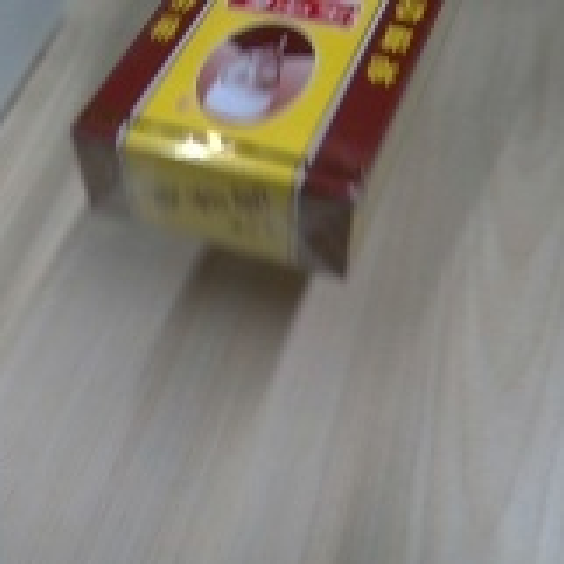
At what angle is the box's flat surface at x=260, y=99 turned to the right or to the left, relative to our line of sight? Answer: to the left by 4 degrees
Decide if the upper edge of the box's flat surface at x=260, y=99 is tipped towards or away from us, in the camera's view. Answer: away from us
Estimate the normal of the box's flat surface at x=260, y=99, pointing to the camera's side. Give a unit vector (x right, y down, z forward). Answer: [-0.02, -0.58, -0.81]
